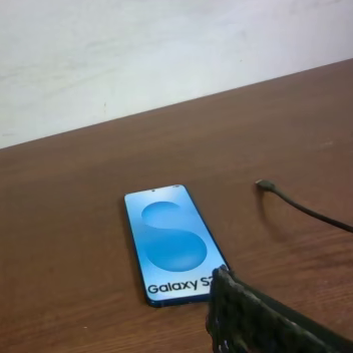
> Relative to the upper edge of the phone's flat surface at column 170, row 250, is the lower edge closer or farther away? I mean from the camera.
closer
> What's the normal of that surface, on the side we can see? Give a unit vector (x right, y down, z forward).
[-0.05, -0.83, -0.56]
